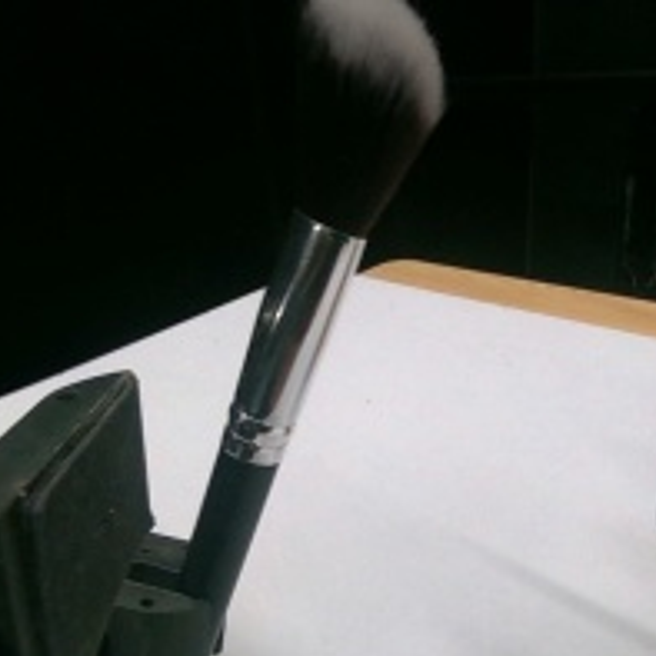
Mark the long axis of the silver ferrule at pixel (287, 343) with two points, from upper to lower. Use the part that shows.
(328, 224) and (246, 460)
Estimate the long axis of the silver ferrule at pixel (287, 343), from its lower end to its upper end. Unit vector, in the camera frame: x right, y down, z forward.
[0.33, -0.91, -0.23]
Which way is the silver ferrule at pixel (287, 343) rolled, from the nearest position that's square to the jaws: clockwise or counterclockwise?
CW
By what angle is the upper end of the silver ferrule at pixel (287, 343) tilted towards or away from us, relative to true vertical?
away by 6 degrees
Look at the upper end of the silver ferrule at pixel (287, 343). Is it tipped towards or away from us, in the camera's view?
towards
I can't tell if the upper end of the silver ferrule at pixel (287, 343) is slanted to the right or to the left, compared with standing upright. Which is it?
right
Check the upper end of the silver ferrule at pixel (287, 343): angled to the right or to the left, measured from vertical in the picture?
right
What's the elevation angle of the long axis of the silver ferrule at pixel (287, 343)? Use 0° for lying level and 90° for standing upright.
61 degrees
